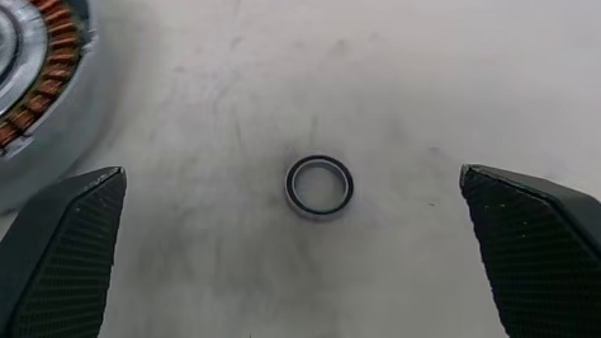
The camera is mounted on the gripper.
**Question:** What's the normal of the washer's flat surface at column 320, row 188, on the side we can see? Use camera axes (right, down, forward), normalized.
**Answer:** [0.07, -0.47, -0.88]

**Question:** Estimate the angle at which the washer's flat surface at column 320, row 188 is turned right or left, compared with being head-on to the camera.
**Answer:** Right by 7 degrees

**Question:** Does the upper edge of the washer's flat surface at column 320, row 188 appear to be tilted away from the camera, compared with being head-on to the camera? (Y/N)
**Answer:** Y

